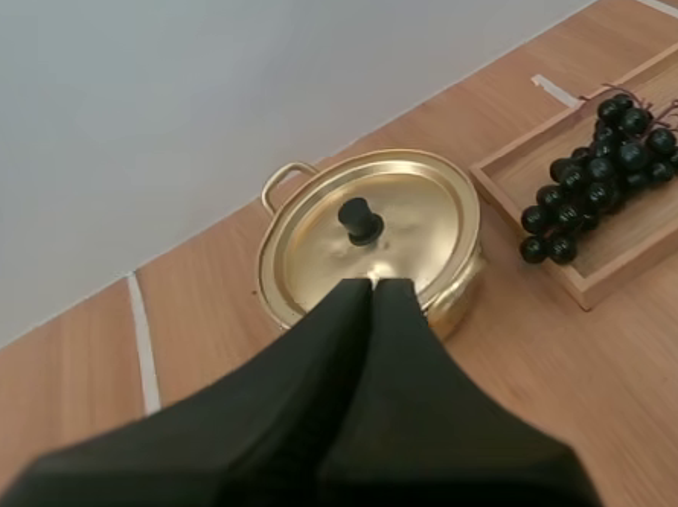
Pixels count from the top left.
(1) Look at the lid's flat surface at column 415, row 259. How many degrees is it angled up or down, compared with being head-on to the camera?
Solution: up by 38 deg
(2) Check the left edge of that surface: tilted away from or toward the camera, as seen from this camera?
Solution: away
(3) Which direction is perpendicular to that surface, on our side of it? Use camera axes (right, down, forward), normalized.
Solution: (-0.40, -0.60, -0.69)
